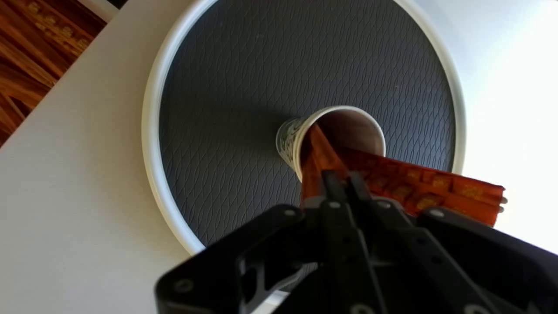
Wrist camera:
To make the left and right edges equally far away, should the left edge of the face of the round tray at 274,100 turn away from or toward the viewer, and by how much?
Turn it away from the viewer by 16 deg
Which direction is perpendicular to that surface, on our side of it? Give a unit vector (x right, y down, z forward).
(0.28, 0.00, -0.96)
